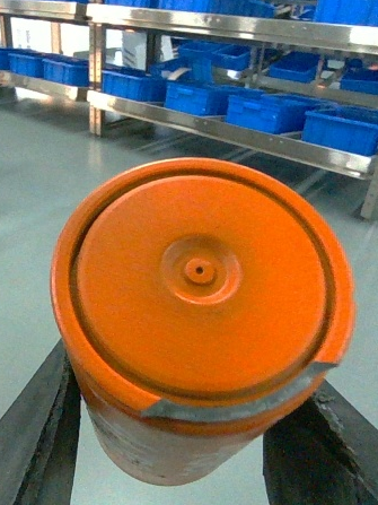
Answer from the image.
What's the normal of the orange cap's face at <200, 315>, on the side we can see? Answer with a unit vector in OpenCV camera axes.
[0.14, -0.30, -0.94]
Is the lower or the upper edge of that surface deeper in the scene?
Upper.
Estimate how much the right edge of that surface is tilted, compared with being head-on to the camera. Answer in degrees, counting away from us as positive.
9
